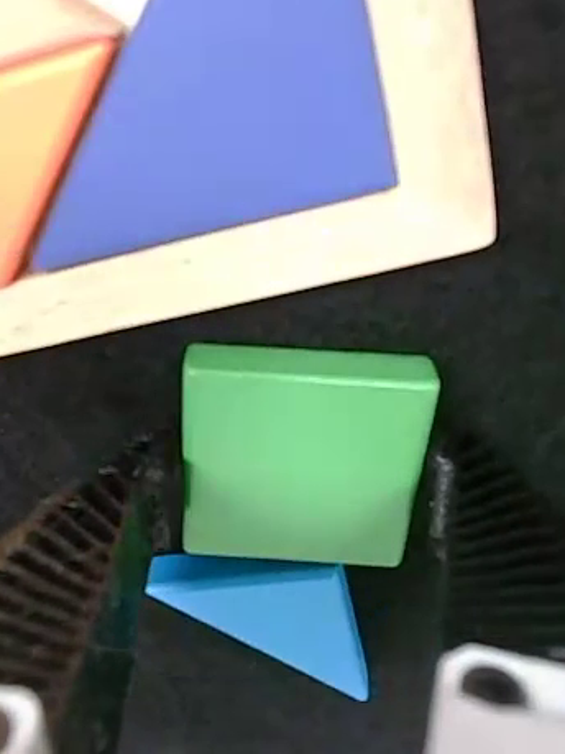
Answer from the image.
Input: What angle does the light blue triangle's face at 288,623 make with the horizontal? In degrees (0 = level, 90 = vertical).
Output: 1°
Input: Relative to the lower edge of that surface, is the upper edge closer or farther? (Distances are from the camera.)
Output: Closer
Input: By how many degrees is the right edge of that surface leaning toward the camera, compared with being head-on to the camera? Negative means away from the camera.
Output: 9
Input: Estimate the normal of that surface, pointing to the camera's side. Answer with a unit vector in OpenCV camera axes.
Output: (-0.11, 0.52, -0.85)
